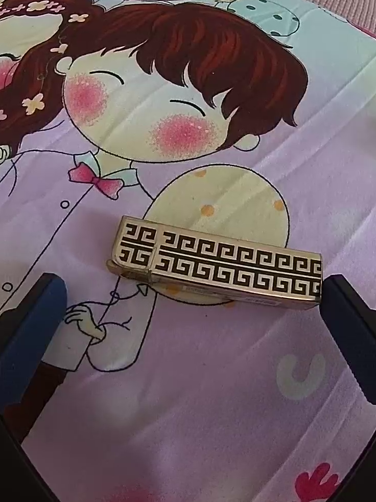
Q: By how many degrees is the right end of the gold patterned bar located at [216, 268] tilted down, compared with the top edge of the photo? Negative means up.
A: 11
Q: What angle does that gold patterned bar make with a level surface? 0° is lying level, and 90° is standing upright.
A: 3 deg
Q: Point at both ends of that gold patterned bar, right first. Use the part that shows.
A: [322, 285] and [112, 244]
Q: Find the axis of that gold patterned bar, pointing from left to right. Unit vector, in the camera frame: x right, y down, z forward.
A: (0.98, 0.21, -0.01)
